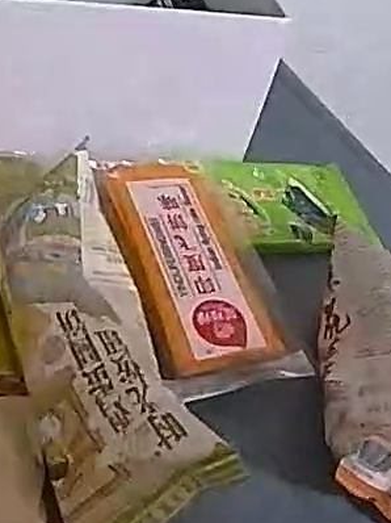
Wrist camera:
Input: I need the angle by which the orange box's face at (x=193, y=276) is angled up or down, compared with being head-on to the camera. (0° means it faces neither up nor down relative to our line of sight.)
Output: 38 deg up
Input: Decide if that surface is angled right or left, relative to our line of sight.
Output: right
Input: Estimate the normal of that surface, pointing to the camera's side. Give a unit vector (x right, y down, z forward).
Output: (0.30, -0.60, -0.74)
